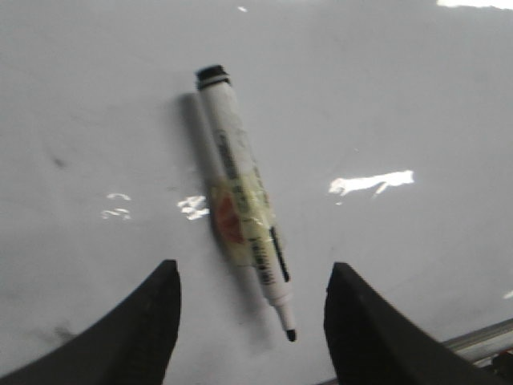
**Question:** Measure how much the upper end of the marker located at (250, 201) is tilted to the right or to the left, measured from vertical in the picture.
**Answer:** 17 degrees left

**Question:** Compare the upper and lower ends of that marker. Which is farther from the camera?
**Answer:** lower

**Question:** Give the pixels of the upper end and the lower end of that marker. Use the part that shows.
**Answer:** (209, 67) and (292, 341)

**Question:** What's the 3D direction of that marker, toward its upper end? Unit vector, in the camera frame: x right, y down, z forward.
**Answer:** (-0.28, -0.95, -0.15)

